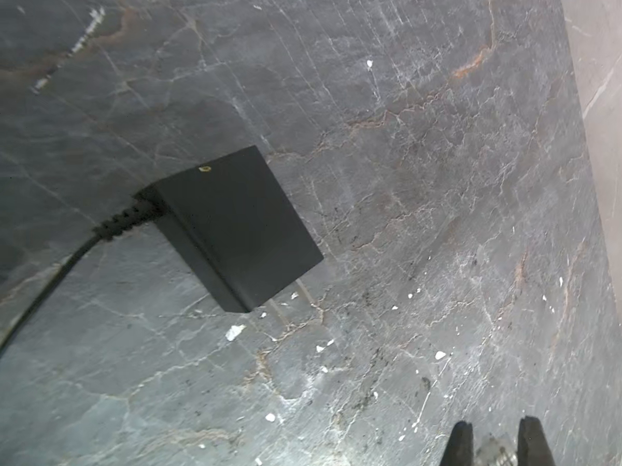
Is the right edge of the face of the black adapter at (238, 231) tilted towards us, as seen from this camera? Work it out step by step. Normal (right, down, forward): [0.45, -0.10, -0.89]
Result: nope
